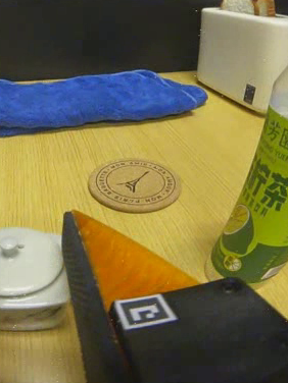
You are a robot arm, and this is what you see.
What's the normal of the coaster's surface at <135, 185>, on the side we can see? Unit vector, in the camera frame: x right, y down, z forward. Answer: x=0.11, y=-0.77, z=-0.63
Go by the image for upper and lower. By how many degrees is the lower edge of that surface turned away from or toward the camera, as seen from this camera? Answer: 51° toward.
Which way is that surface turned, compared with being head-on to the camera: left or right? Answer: Right.
